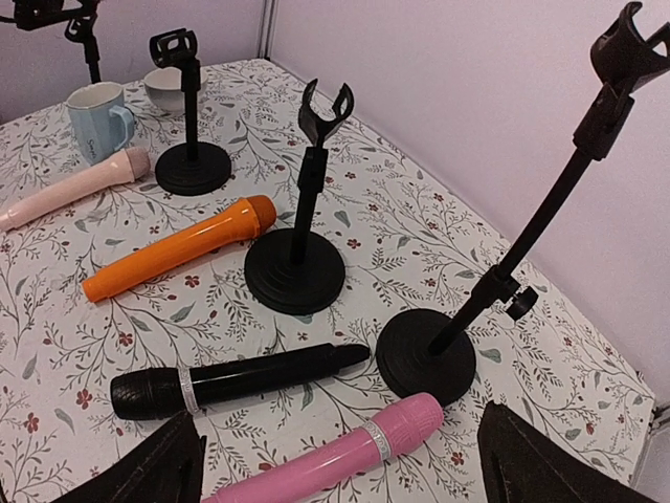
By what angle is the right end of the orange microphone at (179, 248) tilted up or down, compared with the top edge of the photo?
up by 25°
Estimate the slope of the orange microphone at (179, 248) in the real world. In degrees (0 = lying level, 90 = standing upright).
4°
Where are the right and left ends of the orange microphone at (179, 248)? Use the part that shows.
(274, 206) and (85, 294)
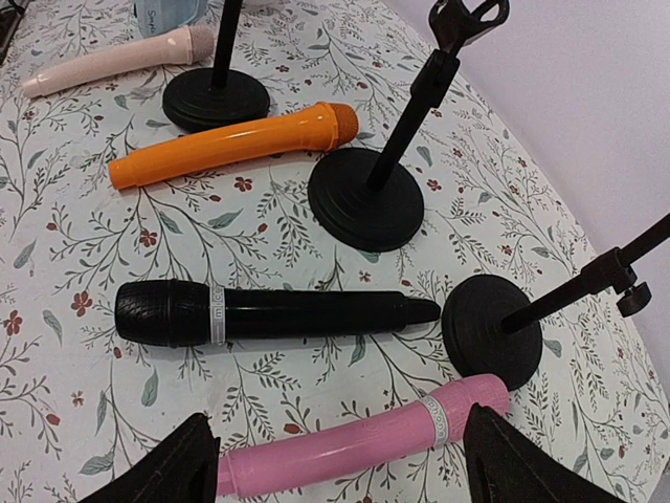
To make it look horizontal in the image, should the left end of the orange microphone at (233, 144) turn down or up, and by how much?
turn it up by 13°
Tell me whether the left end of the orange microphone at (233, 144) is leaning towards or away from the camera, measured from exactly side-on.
towards
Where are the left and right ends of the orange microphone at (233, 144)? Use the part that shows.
(110, 178) and (357, 120)
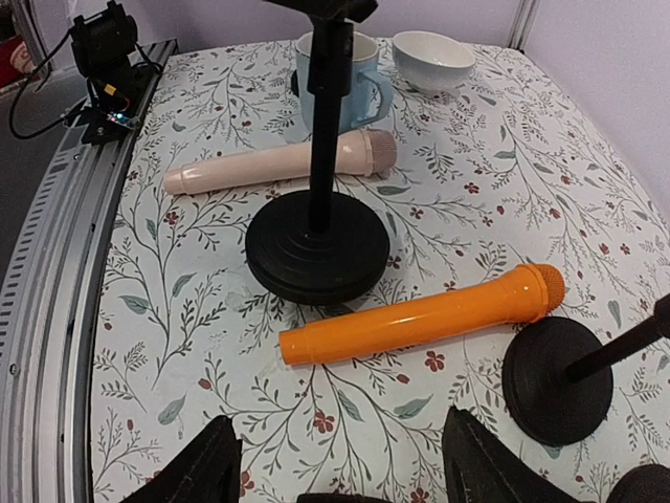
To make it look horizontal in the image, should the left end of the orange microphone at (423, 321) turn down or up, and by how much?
turn it up by 13°
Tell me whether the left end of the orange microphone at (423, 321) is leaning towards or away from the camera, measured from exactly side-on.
towards
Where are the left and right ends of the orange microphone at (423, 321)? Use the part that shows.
(281, 349) and (564, 283)
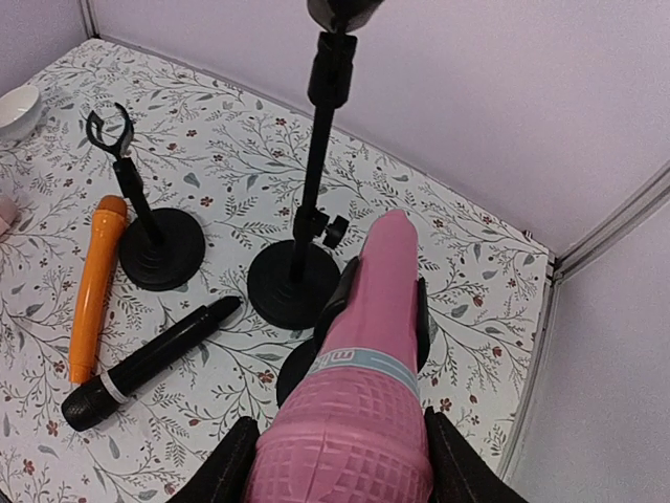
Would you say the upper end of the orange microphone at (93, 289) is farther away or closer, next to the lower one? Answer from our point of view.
farther away
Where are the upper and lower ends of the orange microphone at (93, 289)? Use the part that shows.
(118, 196) and (78, 383)
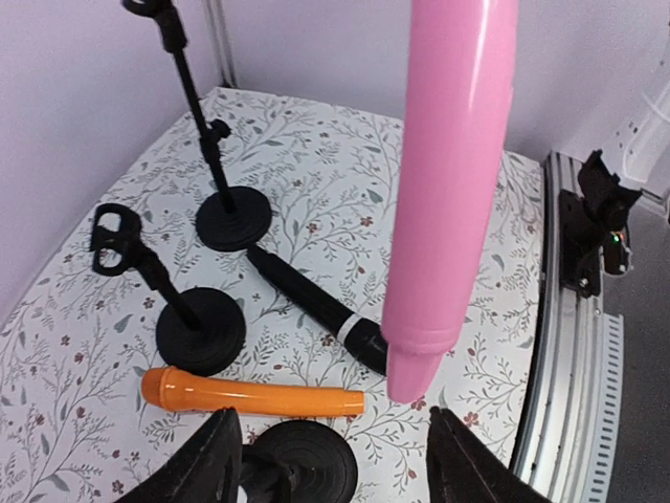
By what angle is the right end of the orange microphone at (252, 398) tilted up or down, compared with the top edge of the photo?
down by 5°
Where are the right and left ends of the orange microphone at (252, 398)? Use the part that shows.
(363, 403) and (141, 383)
